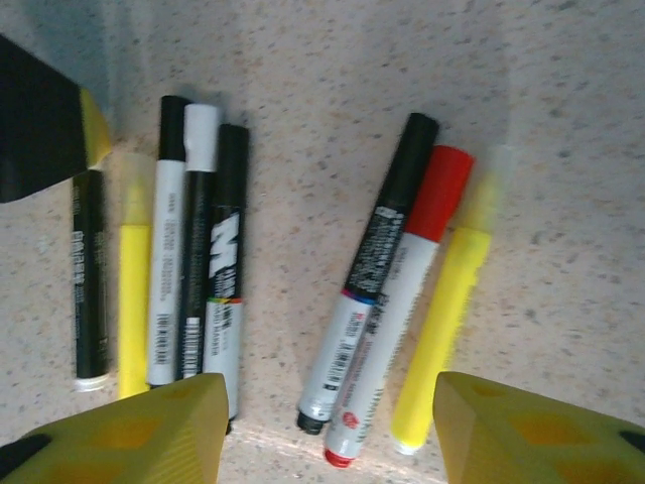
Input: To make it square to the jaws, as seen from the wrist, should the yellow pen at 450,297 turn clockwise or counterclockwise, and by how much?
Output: turn it 20° counterclockwise
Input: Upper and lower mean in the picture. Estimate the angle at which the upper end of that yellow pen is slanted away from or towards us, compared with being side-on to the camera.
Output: 5° towards us
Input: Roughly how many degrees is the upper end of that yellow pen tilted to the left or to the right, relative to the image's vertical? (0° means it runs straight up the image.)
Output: 19° to the right
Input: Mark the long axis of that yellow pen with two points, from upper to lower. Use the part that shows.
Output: 502,145 and 397,451
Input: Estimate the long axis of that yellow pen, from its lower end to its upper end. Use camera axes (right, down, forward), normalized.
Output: [0.31, -0.95, -0.05]
